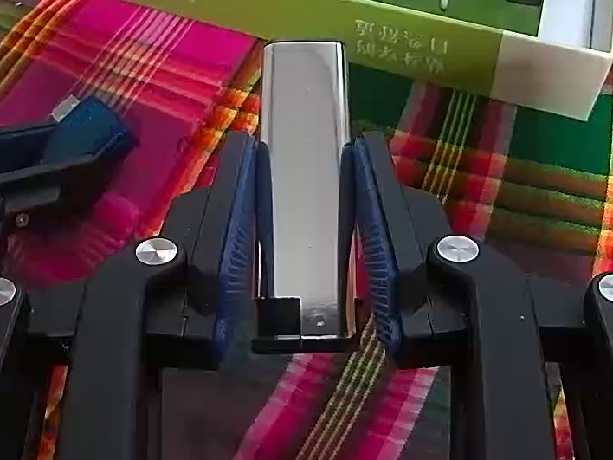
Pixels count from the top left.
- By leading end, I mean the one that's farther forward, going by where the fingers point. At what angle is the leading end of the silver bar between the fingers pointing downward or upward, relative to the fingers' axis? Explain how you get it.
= Ends: upper (x=306, y=42); lower (x=302, y=351)
Axis, lower to upper (right, down, forward): x=0.01, y=-0.97, z=0.23
Fingers: x=-0.02, y=-0.61, z=0.79
Result: upward by 39°
